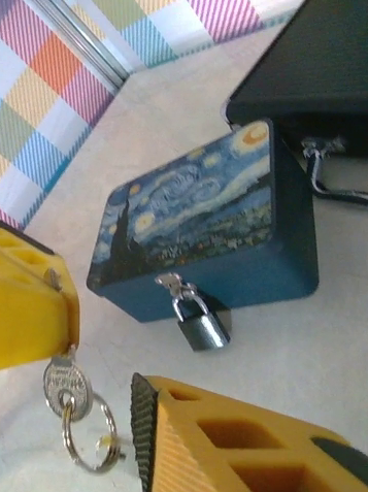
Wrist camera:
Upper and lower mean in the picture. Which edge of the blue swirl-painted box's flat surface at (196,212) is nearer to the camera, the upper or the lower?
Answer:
lower
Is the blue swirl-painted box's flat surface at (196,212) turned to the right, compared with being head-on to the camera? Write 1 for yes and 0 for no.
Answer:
0
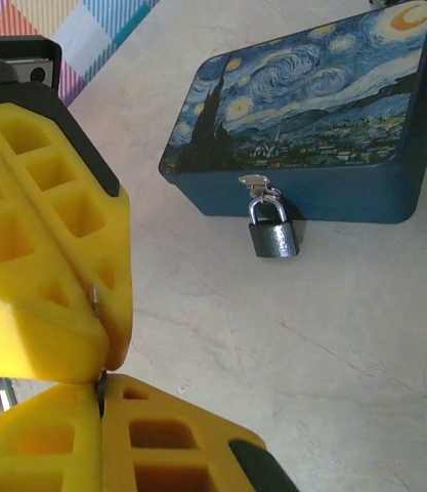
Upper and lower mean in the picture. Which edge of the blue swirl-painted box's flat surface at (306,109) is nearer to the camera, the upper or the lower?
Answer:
lower
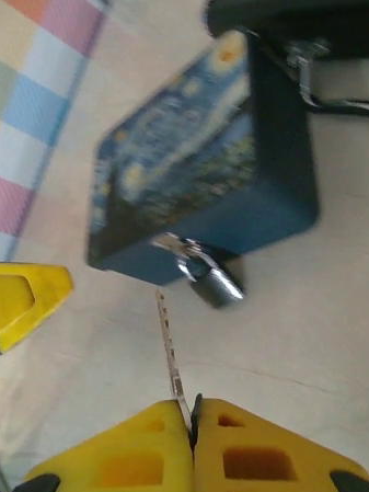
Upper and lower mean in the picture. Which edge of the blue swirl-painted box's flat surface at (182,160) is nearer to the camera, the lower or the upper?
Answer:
lower
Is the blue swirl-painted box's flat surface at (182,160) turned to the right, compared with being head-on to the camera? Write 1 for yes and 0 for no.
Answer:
0
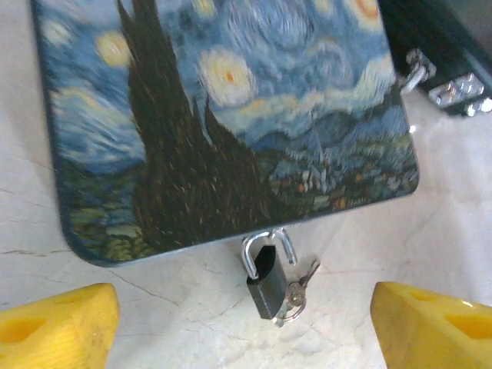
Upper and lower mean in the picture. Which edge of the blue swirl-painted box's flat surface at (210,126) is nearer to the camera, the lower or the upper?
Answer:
lower
